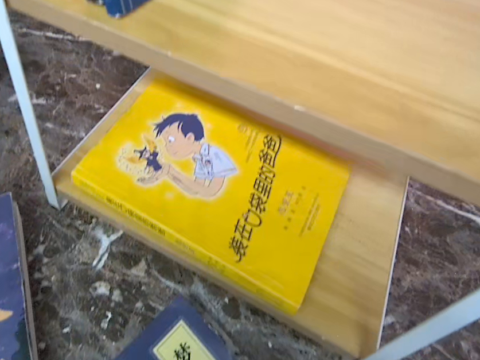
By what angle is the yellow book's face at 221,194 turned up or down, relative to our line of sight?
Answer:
up by 34 degrees
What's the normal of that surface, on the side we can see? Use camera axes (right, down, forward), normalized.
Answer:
x=0.16, y=-0.58, z=-0.80
